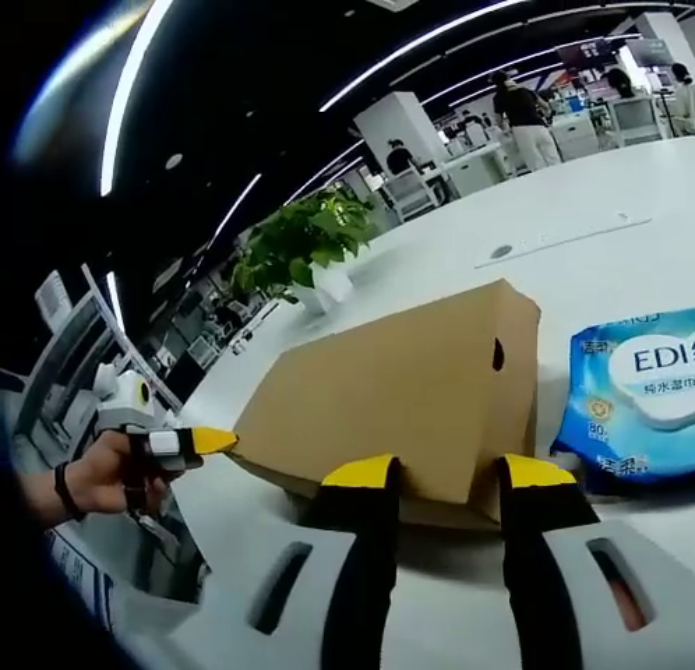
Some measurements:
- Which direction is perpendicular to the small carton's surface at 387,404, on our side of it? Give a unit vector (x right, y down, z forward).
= x=-0.65, y=-0.65, z=-0.41
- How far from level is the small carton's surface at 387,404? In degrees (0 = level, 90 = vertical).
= 6°
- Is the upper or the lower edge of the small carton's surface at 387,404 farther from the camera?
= the upper edge
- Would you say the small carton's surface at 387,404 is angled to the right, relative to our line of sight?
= nope
